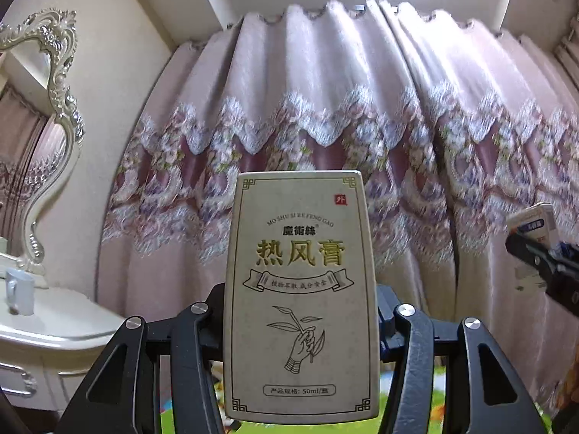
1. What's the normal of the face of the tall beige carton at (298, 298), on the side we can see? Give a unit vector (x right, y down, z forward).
(-0.04, -0.42, -0.91)
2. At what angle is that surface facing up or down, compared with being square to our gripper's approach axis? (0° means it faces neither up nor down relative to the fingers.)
Up by 44°.
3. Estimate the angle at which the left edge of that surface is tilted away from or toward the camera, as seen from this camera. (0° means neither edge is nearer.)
0°.
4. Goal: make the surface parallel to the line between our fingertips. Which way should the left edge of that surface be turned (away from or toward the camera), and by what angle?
0°.
